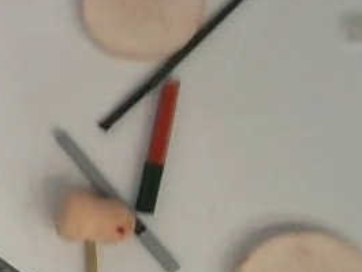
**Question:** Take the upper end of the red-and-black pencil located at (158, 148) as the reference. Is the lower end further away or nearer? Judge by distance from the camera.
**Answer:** nearer

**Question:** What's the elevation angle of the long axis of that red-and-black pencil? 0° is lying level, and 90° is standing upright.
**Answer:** 1 deg

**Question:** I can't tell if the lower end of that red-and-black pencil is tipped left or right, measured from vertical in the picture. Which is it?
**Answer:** left

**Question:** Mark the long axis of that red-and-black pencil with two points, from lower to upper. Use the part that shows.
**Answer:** (144, 213) and (173, 80)

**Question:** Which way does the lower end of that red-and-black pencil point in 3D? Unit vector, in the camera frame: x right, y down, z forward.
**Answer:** [-0.16, 0.95, -0.28]

